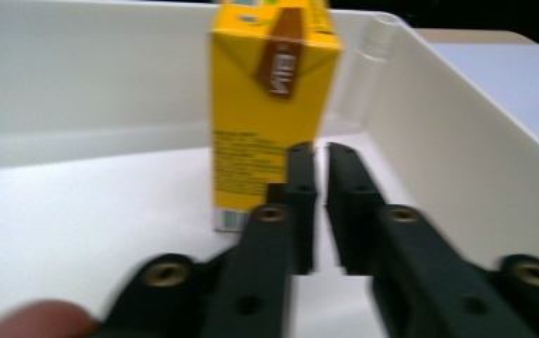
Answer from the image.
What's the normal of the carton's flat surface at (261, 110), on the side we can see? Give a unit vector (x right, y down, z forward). (-0.09, 0.65, -0.76)
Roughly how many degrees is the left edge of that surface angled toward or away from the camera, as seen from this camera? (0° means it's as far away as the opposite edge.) 8° away from the camera
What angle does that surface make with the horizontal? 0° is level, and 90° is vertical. 84°
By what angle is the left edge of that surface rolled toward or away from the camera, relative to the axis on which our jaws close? 1° away from the camera
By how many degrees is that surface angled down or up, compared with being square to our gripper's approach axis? 23° down
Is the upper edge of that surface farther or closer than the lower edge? closer
